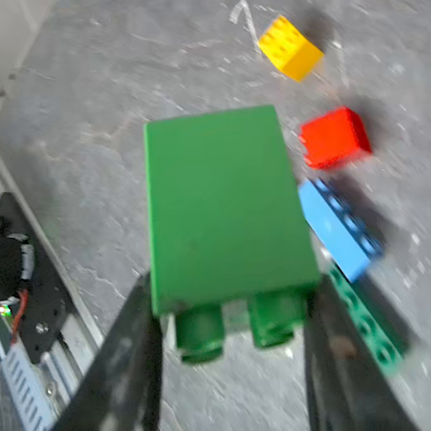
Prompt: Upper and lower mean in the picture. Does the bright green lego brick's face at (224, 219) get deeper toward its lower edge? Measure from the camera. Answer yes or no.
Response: No.

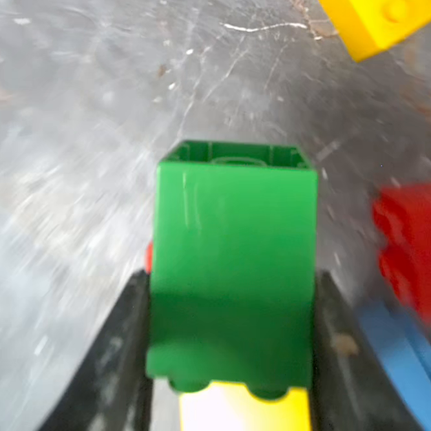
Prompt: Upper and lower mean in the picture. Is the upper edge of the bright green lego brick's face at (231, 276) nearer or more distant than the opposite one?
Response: Nearer.

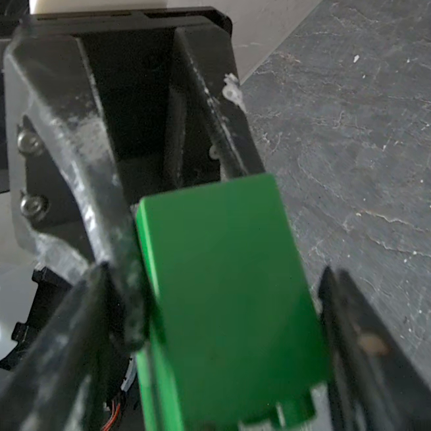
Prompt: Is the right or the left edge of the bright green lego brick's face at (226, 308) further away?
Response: Right.

